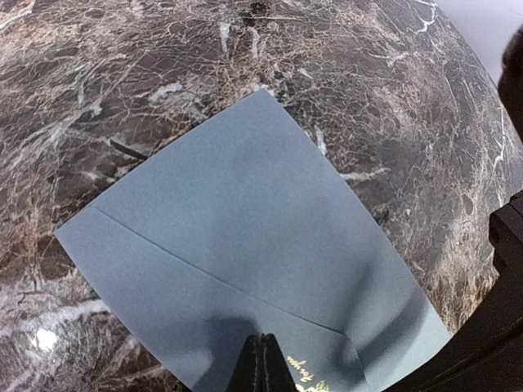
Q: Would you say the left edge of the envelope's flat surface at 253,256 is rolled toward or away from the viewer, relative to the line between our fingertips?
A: Toward.
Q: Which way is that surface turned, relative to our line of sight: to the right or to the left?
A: Right.
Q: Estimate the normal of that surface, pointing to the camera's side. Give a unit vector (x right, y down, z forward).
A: x=0.35, y=-0.25, z=-0.90
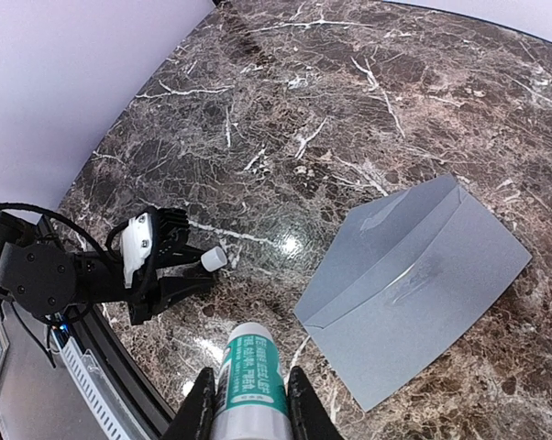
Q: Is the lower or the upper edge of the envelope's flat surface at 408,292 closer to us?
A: Lower.
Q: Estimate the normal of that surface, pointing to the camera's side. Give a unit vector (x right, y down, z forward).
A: x=-0.37, y=-0.38, z=-0.85
